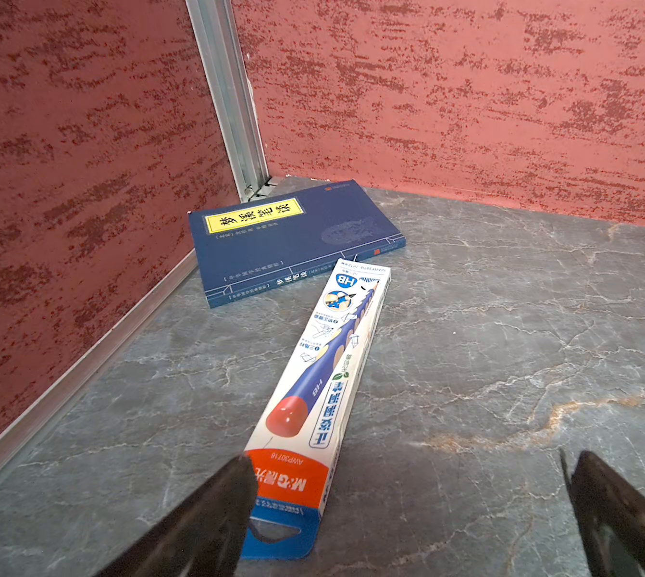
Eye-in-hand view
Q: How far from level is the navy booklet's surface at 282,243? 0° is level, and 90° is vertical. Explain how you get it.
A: Normal (right, down, forward): [-0.10, -0.72, -0.69]
Up: [-0.11, -0.73, -0.67]
Result: 2 deg
